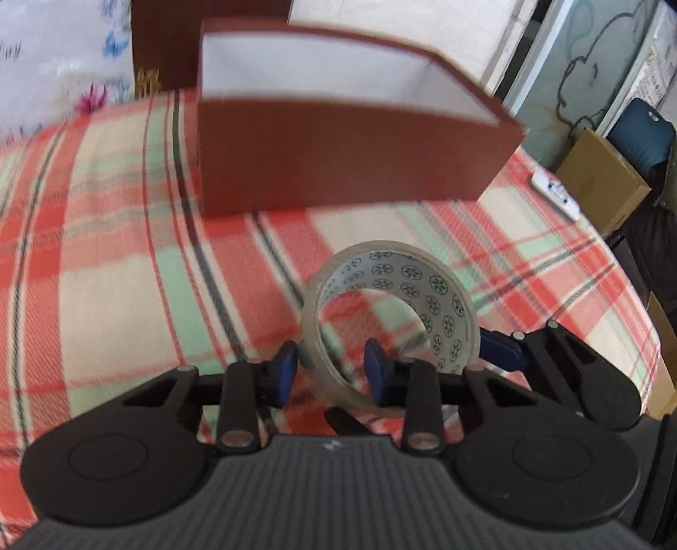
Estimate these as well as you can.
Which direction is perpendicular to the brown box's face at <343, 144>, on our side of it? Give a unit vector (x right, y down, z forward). (0.31, 0.87, -0.38)
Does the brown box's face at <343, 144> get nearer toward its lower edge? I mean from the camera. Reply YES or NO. NO
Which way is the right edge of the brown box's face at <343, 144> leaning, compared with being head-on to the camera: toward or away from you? away
